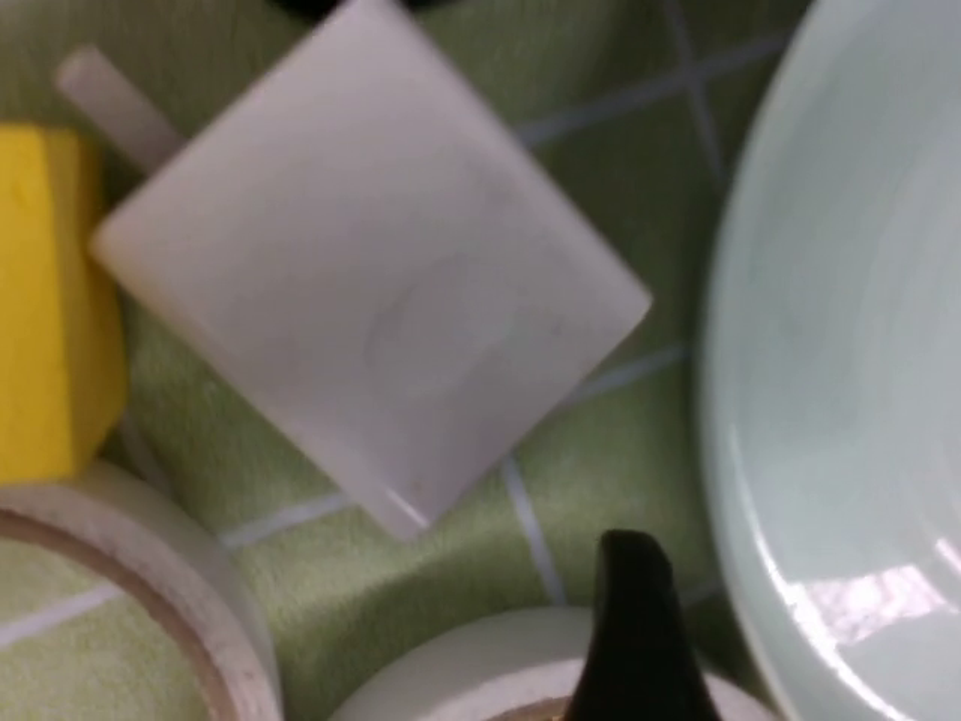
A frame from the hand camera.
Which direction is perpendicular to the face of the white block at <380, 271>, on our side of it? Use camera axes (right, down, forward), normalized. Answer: x=0.22, y=0.13, z=-0.97
